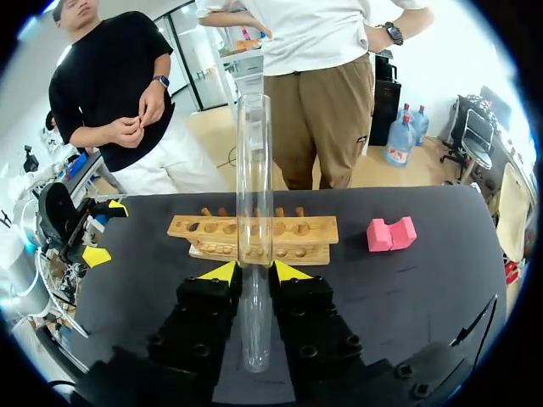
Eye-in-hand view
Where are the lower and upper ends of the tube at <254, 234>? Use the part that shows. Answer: <257, 372> and <254, 93>
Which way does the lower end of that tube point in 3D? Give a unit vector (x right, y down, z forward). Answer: (0.01, 1.00, -0.04)
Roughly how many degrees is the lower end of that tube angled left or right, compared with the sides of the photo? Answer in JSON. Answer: {"direction": "right", "degrees": 1}
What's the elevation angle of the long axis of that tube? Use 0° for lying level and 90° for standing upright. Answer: 35°
